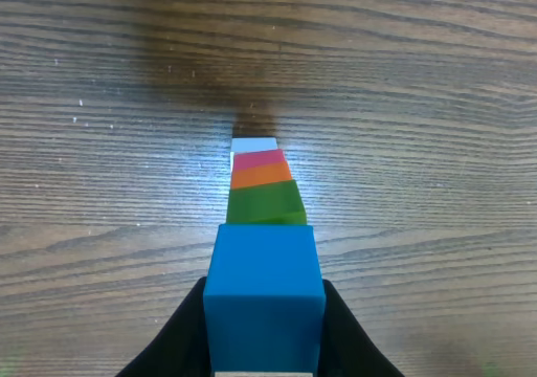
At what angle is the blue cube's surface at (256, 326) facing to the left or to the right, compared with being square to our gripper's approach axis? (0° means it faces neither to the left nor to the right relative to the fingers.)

0 degrees

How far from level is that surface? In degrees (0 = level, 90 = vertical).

5 degrees

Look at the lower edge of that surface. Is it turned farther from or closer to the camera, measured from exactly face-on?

farther

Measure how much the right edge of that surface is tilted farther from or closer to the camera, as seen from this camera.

2 degrees closer

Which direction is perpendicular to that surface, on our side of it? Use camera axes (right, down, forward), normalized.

[0.00, 0.34, -0.94]

